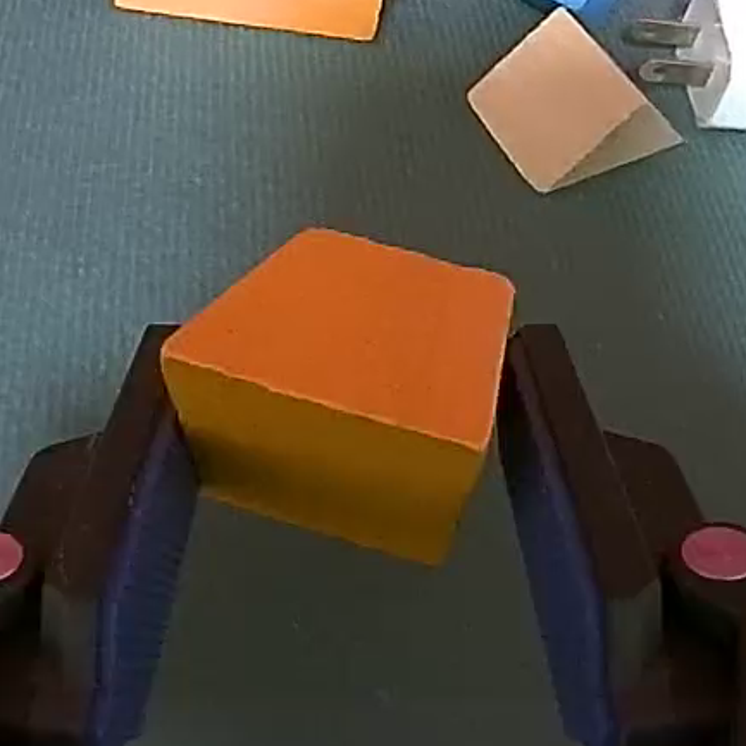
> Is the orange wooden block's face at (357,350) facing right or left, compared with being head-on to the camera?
right
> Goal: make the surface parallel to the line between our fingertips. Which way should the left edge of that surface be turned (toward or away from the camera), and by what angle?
turn it away from the camera by 8 degrees
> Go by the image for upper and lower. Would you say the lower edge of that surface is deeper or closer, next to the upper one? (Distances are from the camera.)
closer
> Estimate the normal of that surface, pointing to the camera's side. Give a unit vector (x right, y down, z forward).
[0.15, -0.78, -0.61]
